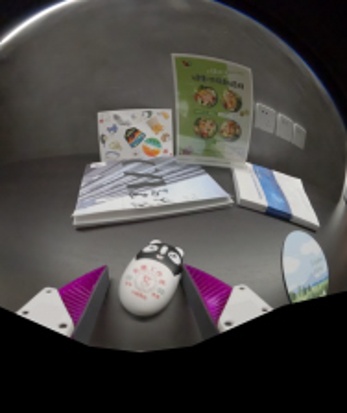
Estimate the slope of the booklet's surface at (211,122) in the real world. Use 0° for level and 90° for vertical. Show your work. Normal (right, down, forward): (-0.01, 0.63, -0.77)
Up: (0.11, -0.77, -0.63)
Result: 90°
